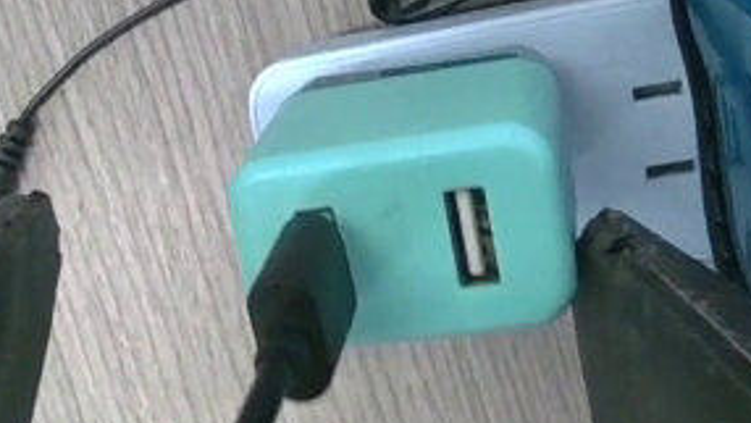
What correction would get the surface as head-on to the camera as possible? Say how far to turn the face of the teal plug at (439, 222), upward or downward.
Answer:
Turn it 11 deg up
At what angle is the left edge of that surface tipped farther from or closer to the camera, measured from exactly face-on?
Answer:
0 deg
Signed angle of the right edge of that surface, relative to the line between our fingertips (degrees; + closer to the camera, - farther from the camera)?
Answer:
6
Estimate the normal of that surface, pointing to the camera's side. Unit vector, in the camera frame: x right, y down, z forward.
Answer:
(-0.06, 0.18, -0.98)
